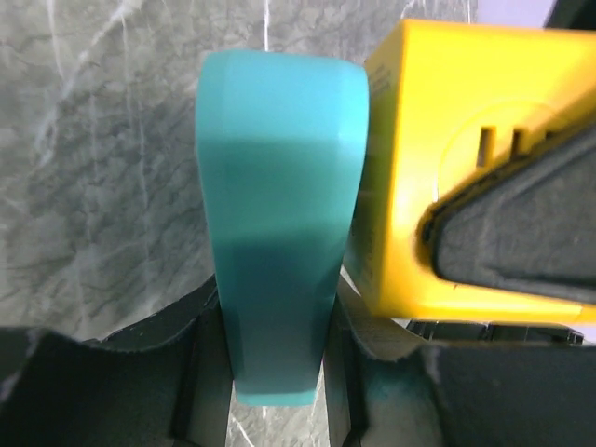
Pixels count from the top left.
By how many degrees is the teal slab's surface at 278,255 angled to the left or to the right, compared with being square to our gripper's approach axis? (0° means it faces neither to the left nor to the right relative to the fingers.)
right by 3°

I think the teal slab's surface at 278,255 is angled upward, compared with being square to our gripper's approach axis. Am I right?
yes

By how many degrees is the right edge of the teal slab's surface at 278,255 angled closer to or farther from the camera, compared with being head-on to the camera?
0°

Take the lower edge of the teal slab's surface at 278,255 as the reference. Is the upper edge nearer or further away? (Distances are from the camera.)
nearer

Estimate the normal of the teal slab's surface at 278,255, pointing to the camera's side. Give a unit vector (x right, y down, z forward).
(0.04, 0.64, -0.76)

